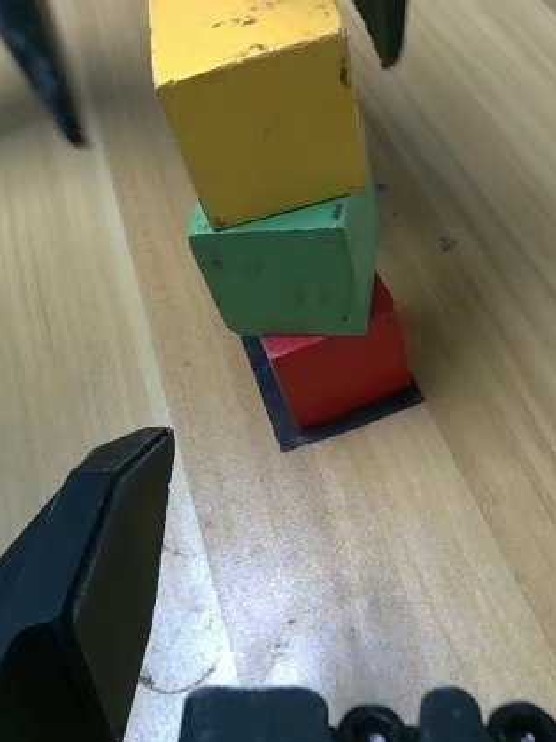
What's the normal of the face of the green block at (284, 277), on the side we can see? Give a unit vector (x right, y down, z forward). [-0.11, 0.81, -0.58]
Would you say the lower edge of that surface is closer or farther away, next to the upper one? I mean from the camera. Farther away.
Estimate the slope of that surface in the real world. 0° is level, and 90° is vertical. 89°.
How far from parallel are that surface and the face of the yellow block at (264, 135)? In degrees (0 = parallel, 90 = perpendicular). 15°.
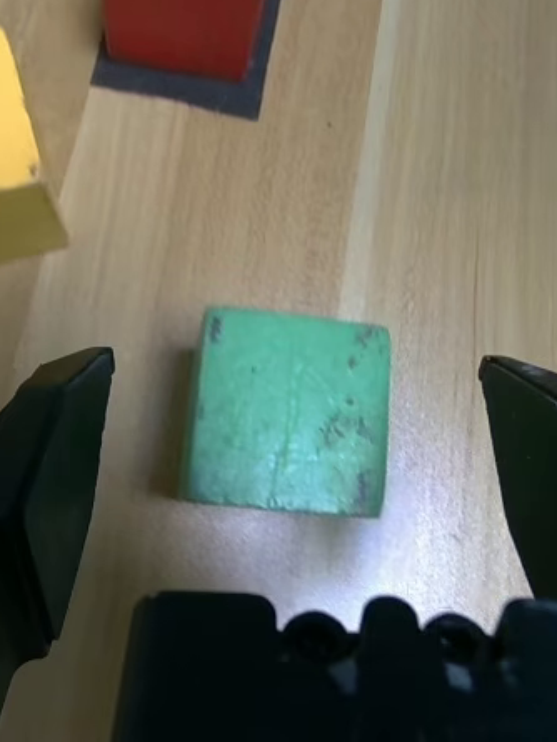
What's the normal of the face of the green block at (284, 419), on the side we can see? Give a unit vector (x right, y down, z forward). [0.20, -0.20, -0.96]
